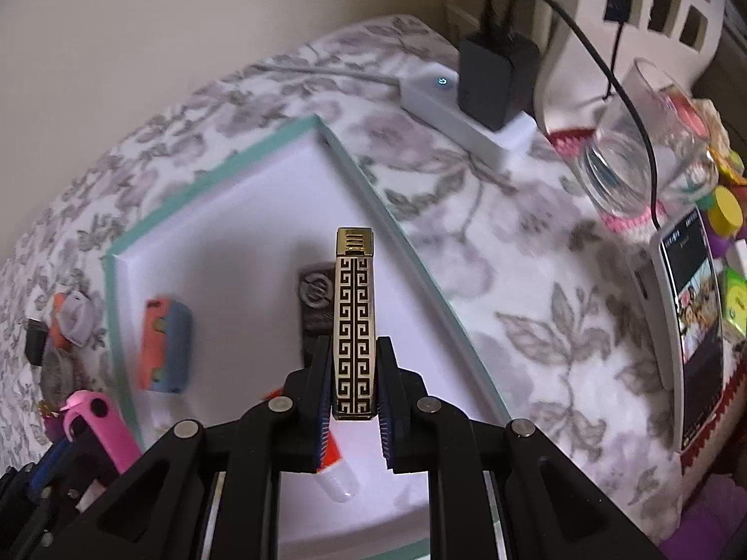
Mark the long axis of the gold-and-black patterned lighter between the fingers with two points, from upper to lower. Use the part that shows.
<353, 227> and <355, 419>
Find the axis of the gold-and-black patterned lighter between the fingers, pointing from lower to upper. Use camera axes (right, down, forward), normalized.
(-0.04, -0.89, 0.44)
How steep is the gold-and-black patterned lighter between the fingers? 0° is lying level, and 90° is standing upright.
6 degrees.
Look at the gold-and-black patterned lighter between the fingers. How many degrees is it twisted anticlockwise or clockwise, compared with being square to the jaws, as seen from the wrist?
1 degree anticlockwise.
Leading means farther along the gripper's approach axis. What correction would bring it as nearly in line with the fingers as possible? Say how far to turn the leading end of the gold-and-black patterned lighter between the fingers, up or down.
Turn it 46 degrees down.
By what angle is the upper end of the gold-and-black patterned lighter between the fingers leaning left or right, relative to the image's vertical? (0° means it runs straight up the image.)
1 degree left.
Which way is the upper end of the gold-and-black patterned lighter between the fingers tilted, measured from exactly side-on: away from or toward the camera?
Away.
